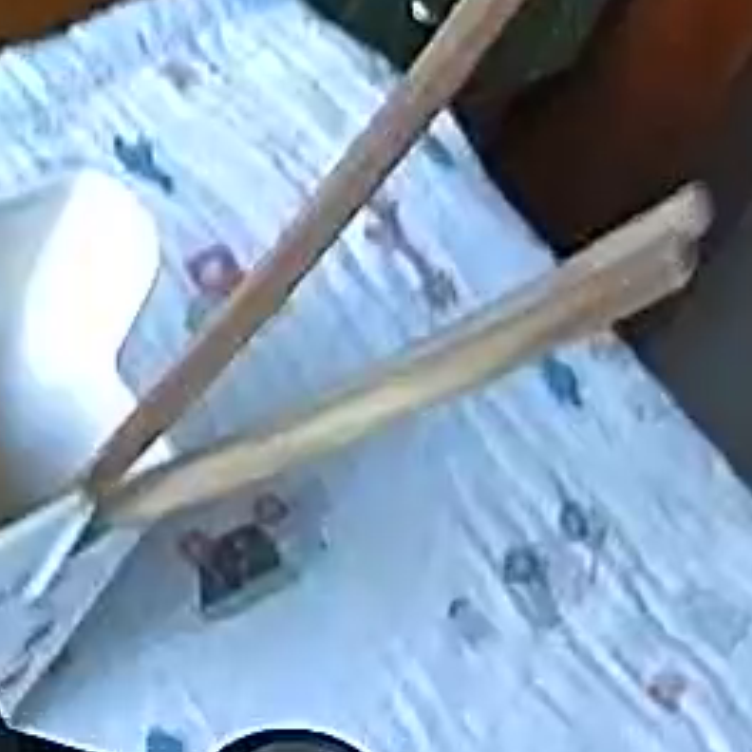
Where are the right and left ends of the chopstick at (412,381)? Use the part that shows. (718,222) and (94,520)
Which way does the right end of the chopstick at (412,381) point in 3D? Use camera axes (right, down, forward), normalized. x=0.76, y=-0.33, z=-0.56
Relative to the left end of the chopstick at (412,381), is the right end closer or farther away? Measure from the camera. closer
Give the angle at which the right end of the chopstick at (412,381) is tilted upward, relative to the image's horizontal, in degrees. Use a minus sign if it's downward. 25
